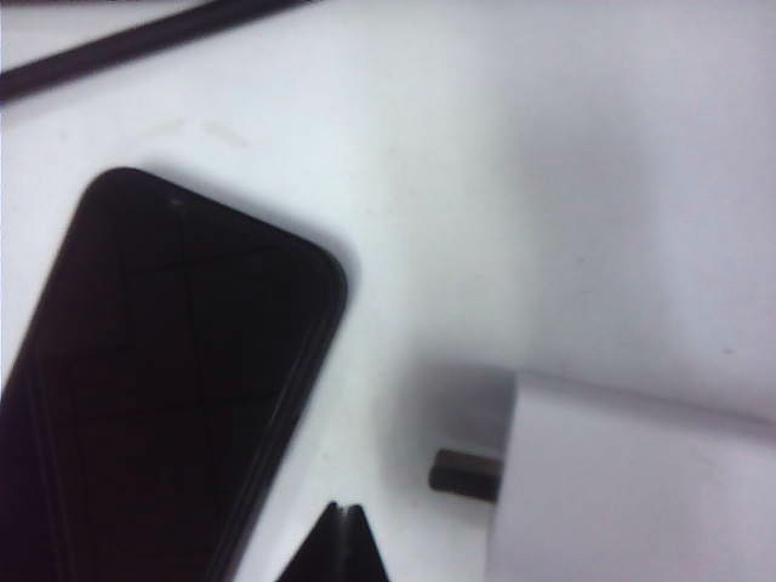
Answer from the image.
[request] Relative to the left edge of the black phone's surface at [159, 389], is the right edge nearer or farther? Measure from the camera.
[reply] nearer
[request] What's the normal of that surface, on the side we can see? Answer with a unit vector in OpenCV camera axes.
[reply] (-0.20, -0.04, -0.98)
